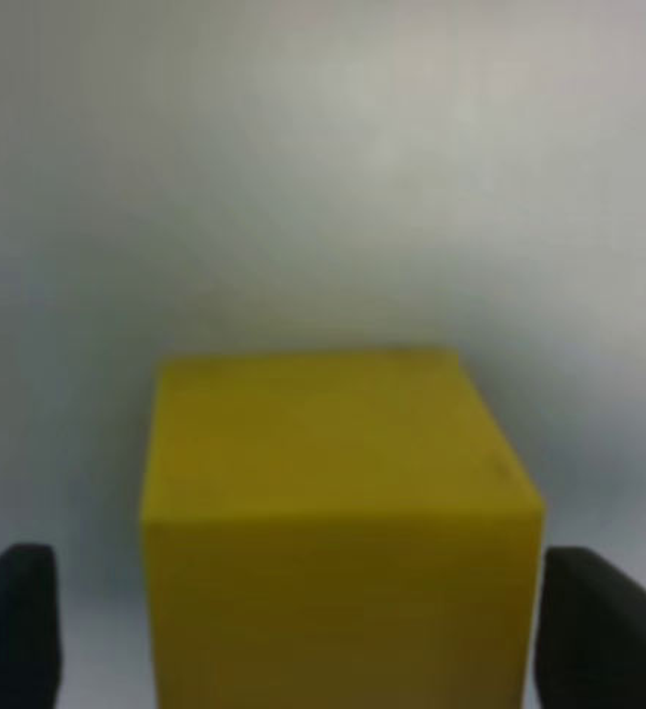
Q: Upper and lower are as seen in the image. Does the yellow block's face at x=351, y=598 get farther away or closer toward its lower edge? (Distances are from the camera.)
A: farther away
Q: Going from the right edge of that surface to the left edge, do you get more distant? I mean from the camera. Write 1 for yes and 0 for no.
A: 0
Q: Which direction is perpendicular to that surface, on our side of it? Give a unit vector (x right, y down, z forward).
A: x=0.10, y=0.37, z=-0.93
